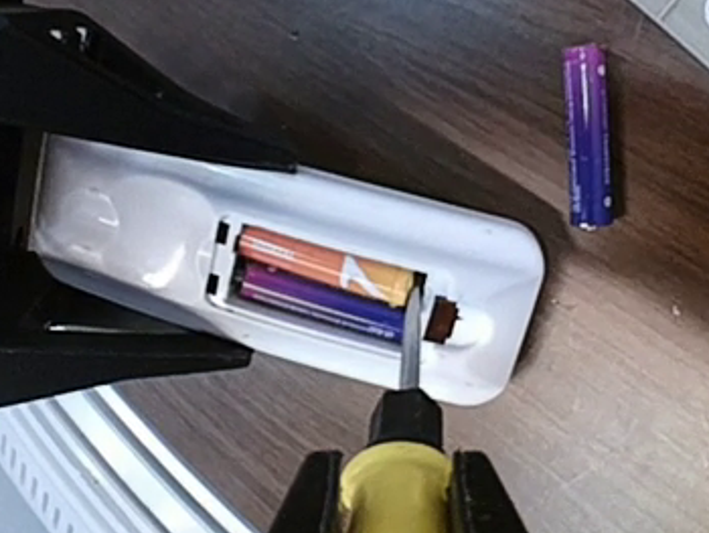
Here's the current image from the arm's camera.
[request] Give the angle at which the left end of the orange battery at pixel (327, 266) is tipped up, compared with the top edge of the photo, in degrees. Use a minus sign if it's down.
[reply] 17
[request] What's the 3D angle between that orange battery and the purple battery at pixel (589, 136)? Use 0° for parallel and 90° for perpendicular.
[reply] 70°
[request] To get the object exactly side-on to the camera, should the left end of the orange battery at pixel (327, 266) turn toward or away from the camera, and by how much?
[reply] Turn it toward the camera by 4°
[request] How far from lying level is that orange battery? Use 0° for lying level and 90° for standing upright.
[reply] 27°
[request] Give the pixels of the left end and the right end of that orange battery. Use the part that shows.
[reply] (239, 238) and (415, 291)
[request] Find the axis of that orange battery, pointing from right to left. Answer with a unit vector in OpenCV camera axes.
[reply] (-0.96, -0.28, 0.03)
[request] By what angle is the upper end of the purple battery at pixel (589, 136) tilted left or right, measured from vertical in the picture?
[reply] Left by 4°
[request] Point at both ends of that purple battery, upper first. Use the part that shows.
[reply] (582, 45) and (594, 228)
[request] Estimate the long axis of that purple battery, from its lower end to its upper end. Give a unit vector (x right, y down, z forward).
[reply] (-0.07, -0.98, -0.18)
